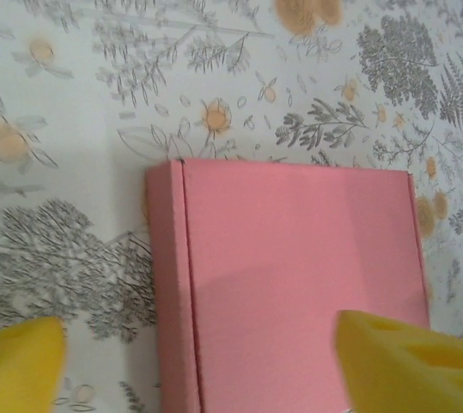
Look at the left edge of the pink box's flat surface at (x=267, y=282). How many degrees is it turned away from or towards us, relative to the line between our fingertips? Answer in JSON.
{"direction": "towards", "degrees": 32}

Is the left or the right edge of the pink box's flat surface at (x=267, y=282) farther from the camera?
right

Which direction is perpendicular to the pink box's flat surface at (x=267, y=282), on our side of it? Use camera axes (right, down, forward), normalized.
x=0.62, y=-0.16, z=-0.77

